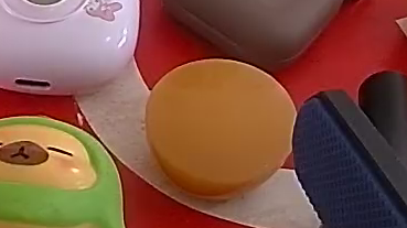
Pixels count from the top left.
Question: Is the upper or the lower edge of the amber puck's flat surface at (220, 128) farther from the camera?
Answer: The upper edge

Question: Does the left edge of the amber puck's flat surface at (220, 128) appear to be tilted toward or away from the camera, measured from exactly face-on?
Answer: Toward

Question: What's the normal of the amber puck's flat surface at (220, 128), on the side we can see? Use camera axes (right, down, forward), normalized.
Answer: x=0.17, y=-0.56, z=-0.81

